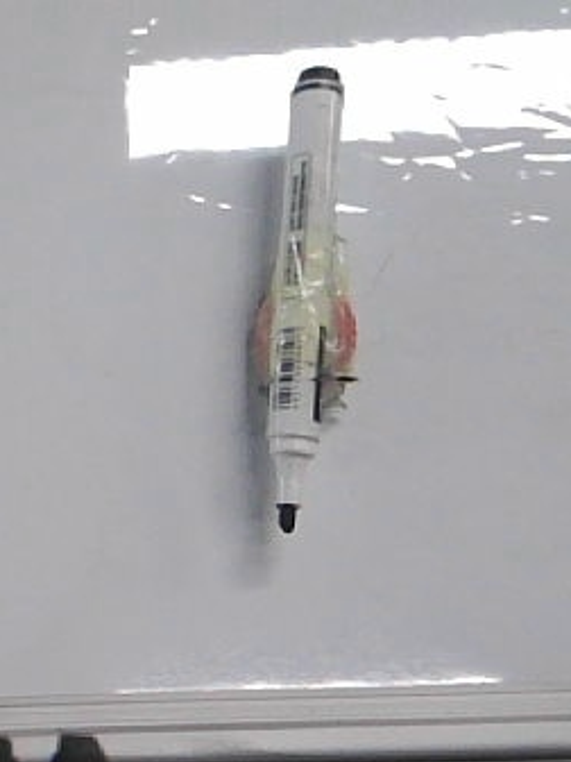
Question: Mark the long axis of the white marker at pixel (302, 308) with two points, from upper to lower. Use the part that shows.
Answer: (319, 67) and (287, 532)

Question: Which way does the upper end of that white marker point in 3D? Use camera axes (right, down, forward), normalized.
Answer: (0.05, -0.95, 0.30)

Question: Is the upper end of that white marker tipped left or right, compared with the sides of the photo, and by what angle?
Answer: Right by 4°.

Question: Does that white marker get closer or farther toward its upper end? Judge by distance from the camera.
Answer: Farther.

